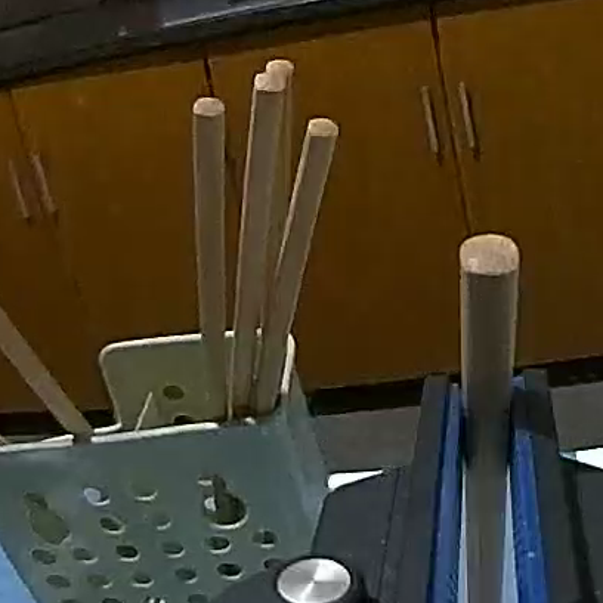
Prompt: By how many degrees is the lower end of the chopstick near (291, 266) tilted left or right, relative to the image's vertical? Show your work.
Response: Ends: lower (259, 415); upper (325, 118)
Result: 13° left

